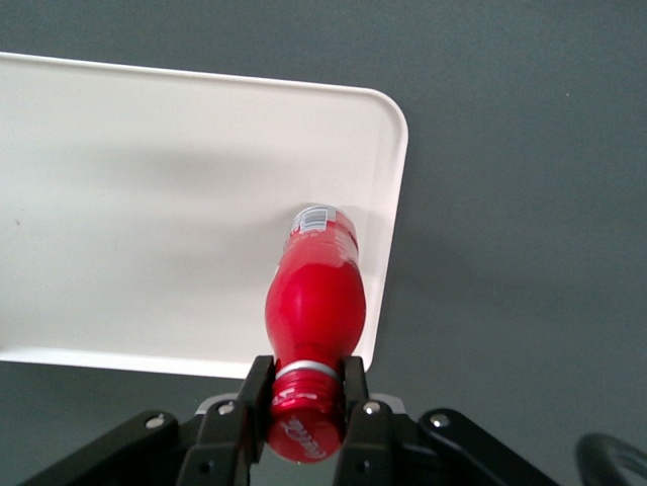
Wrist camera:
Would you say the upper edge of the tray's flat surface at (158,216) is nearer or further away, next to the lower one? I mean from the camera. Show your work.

Normal (right, down, forward): (0.00, 0.38, -0.93)
Result: Nearer.

